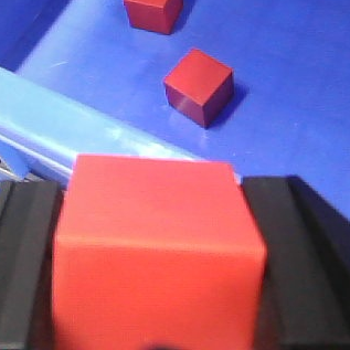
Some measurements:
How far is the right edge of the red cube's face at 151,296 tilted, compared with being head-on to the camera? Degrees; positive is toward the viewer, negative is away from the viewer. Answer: -3
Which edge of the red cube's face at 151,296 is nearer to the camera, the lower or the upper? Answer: upper
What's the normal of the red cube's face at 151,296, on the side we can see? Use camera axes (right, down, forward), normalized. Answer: x=0.07, y=0.51, z=-0.85
